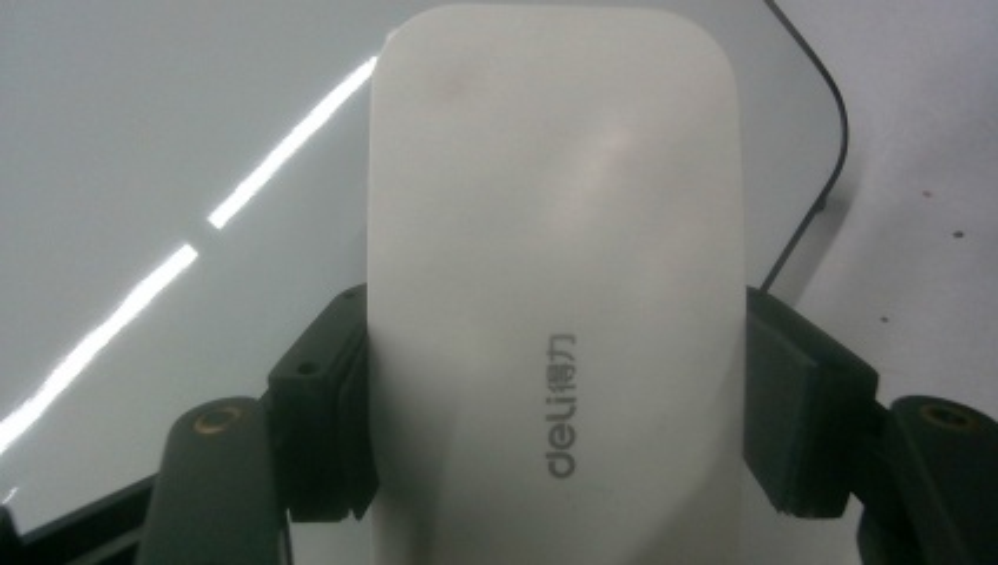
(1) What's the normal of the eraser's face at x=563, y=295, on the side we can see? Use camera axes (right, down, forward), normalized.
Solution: x=0.00, y=0.00, z=-1.00
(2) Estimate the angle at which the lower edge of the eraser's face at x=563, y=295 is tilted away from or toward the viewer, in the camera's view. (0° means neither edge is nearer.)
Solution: 2° away from the viewer
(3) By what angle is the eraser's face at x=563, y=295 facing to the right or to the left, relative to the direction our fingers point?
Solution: 0°
